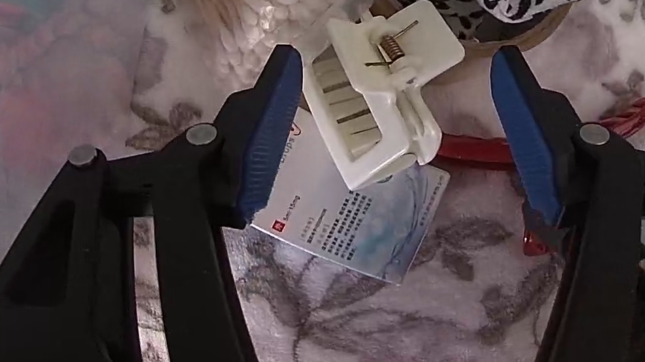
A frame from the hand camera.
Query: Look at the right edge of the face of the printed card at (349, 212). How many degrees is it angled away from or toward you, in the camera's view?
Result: Away by 5°
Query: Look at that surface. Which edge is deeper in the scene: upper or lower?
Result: Lower
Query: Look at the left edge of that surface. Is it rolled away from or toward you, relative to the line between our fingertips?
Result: Toward
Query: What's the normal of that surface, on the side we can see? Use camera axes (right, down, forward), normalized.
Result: (0.03, 0.09, -1.00)
